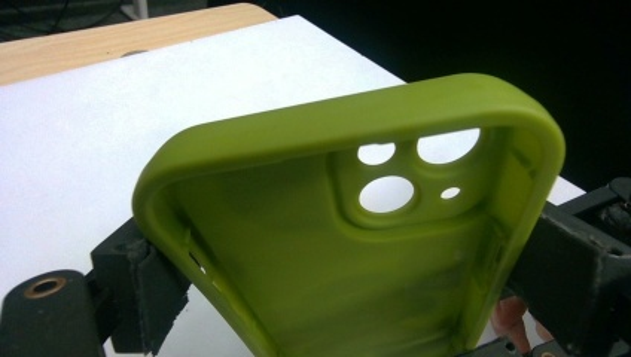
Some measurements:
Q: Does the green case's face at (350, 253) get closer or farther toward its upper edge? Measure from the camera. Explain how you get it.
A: Normal (right, down, forward): (0.10, 0.55, -0.83)
Result: Closer
